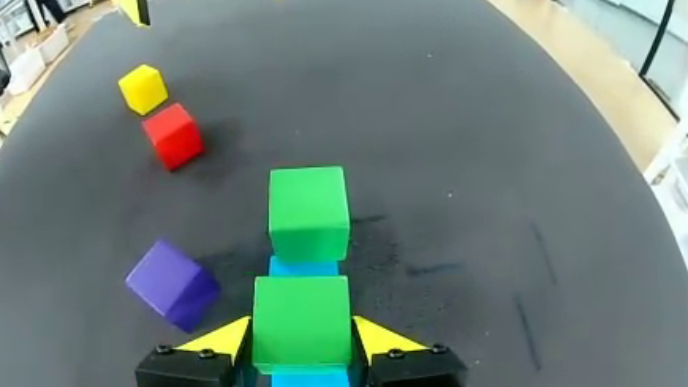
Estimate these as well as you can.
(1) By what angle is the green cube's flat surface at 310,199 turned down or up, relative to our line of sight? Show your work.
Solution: Normal (right, down, forward): x=0.05, y=-0.58, z=-0.81
Result: up by 34°
